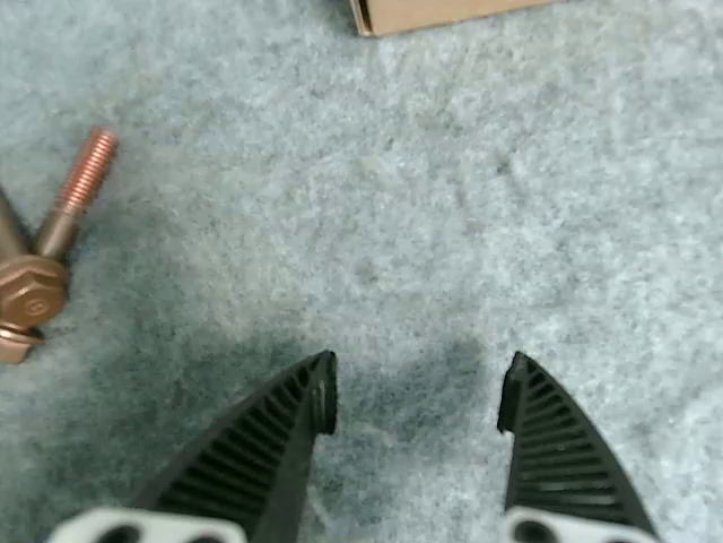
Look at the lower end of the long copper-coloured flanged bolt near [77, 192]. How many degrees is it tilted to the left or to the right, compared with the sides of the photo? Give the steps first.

Ends: lower [46, 257]; upper [107, 129]
Result: 26° left.

